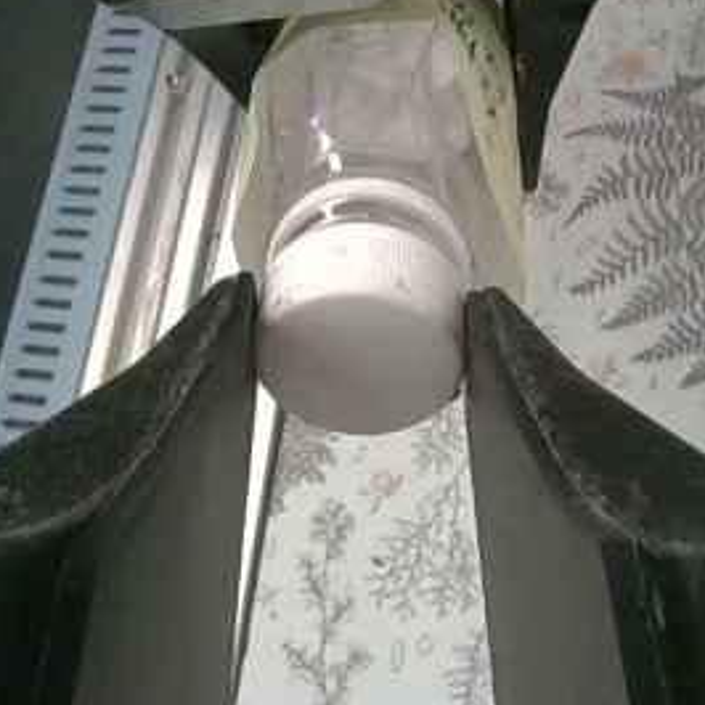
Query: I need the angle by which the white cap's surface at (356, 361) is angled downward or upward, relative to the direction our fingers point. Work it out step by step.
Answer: Normal (right, down, forward): [0.00, 0.68, -0.73]
Fingers: [0.02, -0.86, 0.51]
Result: 16° up
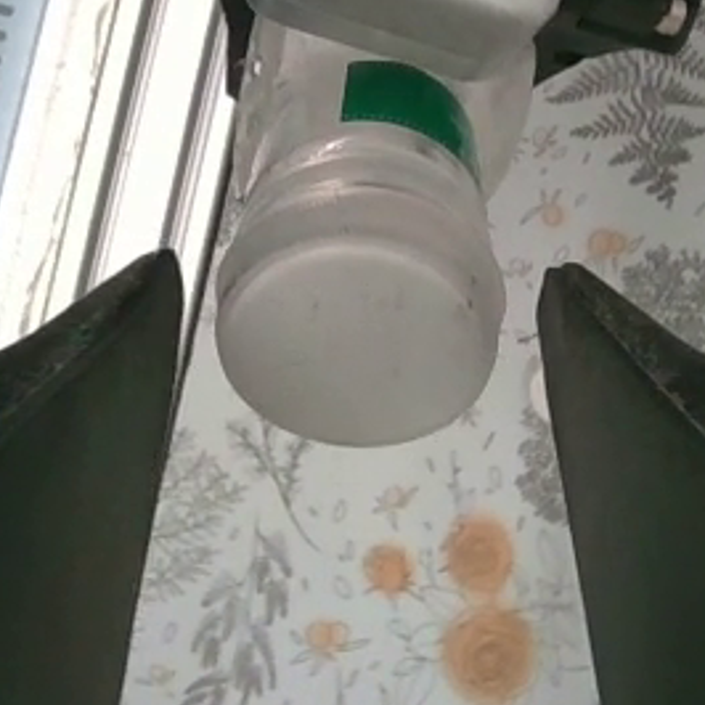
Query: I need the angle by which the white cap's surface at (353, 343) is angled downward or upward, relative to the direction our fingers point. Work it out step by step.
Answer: Normal (right, down, forward): [-0.02, 0.59, -0.81]
Fingers: [0.01, -0.87, 0.49]
Result: 25° up
